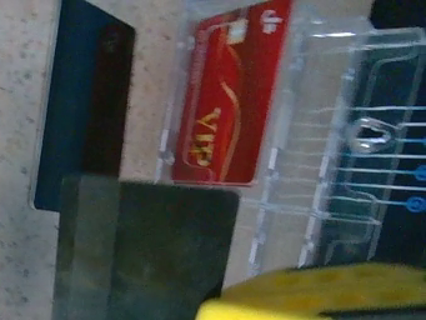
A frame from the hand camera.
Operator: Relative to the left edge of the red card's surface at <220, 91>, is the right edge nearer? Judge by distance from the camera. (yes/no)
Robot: yes
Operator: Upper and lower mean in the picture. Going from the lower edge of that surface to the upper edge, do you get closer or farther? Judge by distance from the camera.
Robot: farther
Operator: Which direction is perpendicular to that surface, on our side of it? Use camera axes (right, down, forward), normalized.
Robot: [-0.41, -0.18, -0.89]
